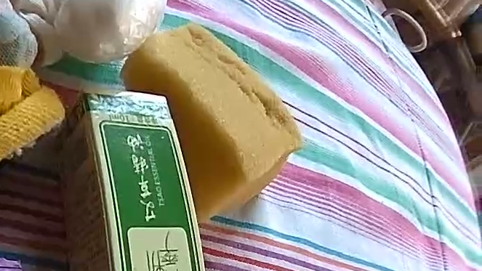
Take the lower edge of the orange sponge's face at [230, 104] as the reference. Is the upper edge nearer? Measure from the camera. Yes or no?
no
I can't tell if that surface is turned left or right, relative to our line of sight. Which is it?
right
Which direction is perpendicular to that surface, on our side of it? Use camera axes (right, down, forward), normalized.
[0.61, -0.61, -0.50]
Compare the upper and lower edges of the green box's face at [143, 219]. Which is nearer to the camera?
the lower edge
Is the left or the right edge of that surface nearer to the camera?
the left edge
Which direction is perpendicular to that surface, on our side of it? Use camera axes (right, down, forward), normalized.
[0.62, -0.49, -0.61]
